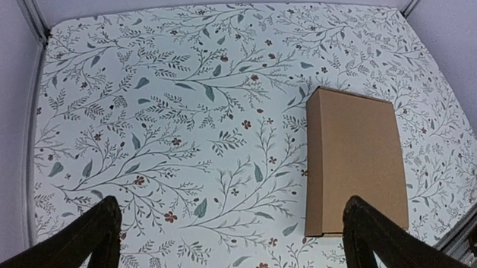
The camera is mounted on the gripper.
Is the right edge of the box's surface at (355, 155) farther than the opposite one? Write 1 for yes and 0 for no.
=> 1
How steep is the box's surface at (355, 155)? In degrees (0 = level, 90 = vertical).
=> 0°
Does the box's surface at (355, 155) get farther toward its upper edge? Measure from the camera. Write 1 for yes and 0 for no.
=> 1
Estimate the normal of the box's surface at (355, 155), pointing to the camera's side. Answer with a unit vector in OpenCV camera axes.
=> x=0.19, y=-0.37, z=-0.91
